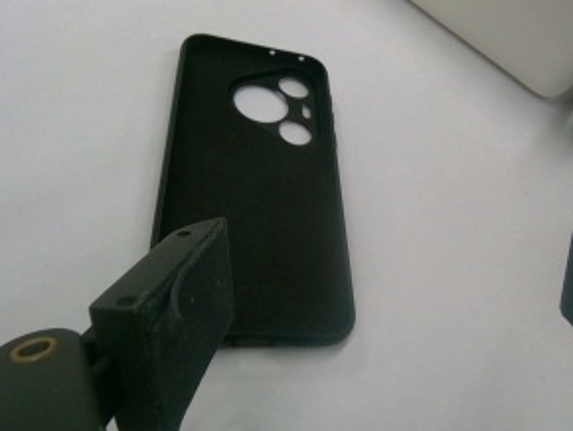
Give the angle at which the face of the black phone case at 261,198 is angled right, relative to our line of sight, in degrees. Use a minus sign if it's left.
11
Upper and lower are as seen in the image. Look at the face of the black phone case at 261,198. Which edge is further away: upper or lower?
Upper.
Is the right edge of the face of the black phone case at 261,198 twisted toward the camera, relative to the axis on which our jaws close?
No.
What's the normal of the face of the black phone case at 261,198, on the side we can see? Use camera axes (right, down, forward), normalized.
x=0.20, y=-0.57, z=-0.80
